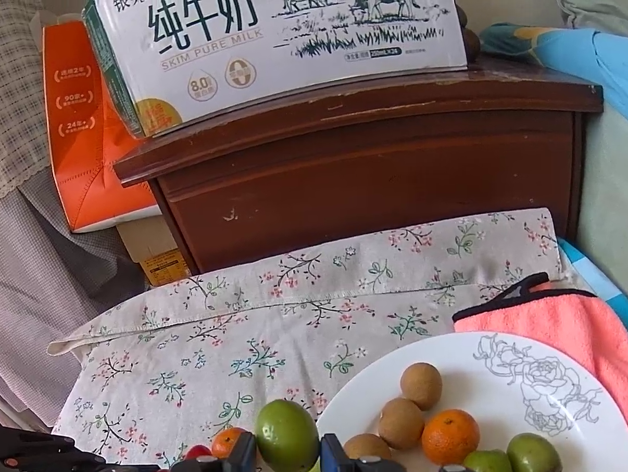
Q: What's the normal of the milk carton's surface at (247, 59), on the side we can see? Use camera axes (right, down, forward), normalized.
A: x=-0.02, y=0.41, z=-0.91
